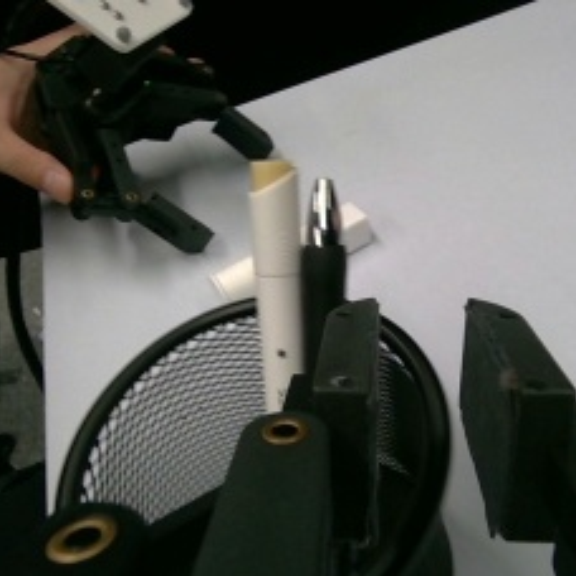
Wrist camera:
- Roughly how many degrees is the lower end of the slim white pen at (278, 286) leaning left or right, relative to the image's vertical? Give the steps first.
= Ends: lower (284, 410); upper (272, 160)
Result: Right by 3°.
